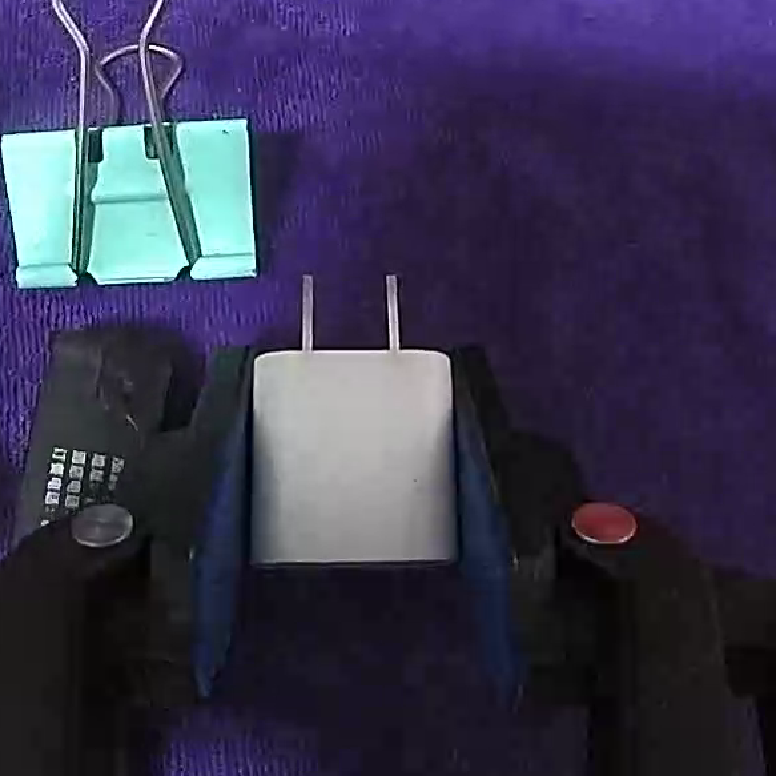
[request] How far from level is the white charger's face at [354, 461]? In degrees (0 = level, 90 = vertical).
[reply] 13°
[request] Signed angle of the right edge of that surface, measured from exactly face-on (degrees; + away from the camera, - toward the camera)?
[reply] 2
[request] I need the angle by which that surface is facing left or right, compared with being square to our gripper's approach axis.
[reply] 0°
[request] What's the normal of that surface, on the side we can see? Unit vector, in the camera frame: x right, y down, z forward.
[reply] x=0.07, y=-0.07, z=-1.00
